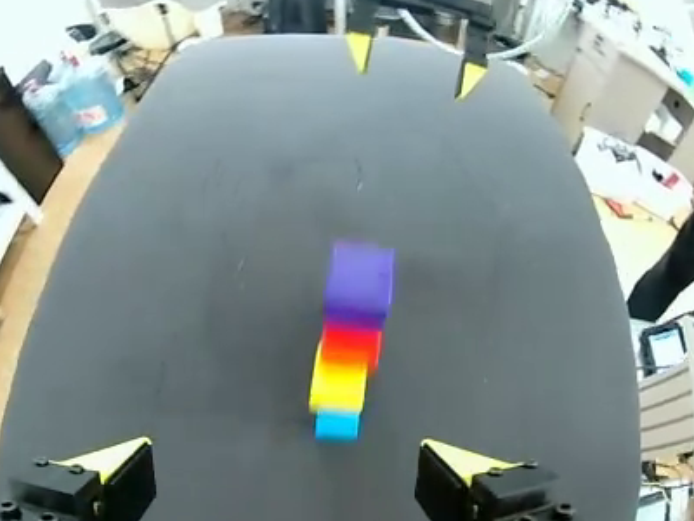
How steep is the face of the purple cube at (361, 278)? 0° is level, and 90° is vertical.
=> 9 degrees
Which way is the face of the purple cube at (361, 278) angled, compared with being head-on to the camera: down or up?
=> up
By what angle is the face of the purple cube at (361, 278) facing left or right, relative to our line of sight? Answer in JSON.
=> {"direction": "right", "degrees": 8}
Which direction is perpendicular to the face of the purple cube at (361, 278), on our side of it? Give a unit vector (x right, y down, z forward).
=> [0.07, -0.66, -0.75]
